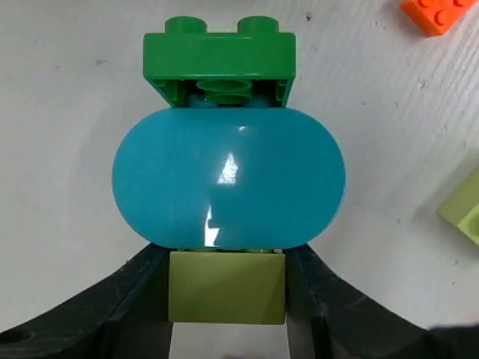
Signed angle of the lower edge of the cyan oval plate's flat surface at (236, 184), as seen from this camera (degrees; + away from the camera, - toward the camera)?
7

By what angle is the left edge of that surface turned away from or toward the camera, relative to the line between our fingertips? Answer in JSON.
{"direction": "away", "degrees": 2}

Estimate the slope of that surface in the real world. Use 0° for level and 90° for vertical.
6°

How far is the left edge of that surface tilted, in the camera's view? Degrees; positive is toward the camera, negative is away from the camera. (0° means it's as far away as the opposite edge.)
-4

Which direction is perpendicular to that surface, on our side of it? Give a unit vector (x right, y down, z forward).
[-0.06, 0.12, -0.99]

